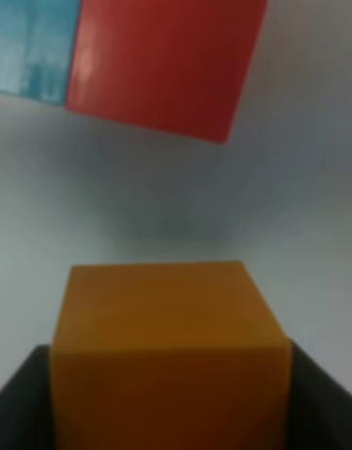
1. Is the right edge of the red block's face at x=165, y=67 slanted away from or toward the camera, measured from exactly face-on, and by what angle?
4° away
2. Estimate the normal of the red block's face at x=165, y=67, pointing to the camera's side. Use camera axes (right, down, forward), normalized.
(0.09, 0.35, -0.93)
